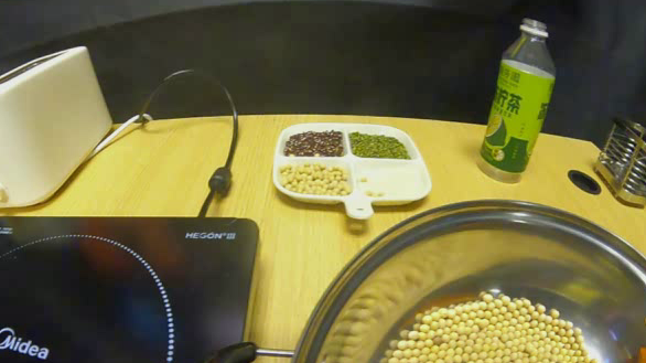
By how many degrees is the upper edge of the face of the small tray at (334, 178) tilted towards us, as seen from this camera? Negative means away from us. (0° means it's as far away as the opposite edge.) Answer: -54
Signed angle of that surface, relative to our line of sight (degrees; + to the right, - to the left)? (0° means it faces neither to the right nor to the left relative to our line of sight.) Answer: 6
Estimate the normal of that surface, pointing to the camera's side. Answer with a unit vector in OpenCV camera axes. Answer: (0.04, -0.80, -0.59)
